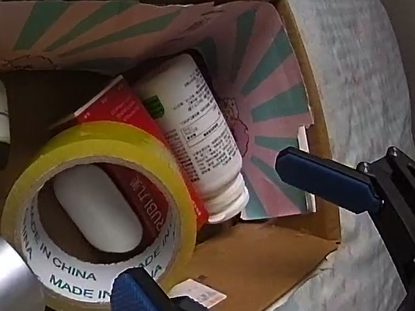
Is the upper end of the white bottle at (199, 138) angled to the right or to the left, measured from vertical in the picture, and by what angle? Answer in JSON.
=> {"direction": "left", "degrees": 24}
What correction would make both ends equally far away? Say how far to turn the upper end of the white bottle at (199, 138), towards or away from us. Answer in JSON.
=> {"turn": "away", "degrees": 19}
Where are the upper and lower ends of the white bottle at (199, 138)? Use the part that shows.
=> (161, 60) and (231, 218)
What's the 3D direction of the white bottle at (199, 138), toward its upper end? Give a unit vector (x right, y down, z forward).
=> x=-0.39, y=-0.85, z=-0.36
